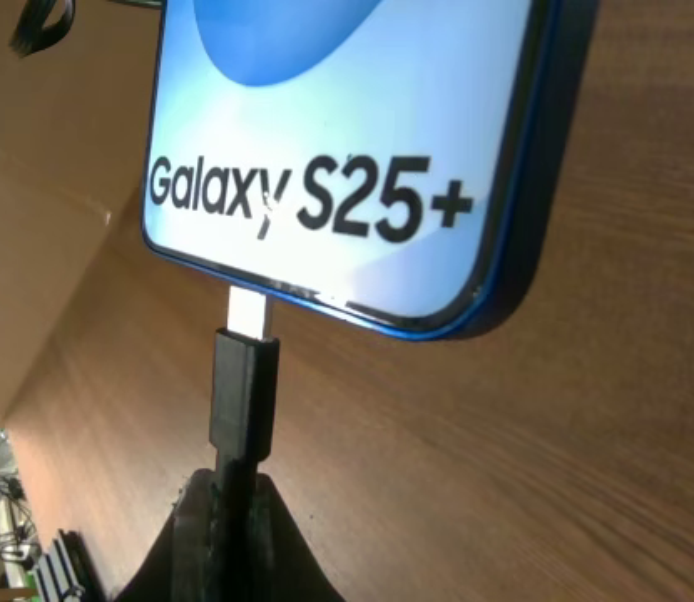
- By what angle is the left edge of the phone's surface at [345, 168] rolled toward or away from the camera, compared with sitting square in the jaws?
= Away from the camera by 44°.
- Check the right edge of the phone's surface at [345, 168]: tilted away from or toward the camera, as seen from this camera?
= Toward the camera.
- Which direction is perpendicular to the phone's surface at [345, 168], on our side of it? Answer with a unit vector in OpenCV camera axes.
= x=-0.55, y=-0.01, z=-0.84
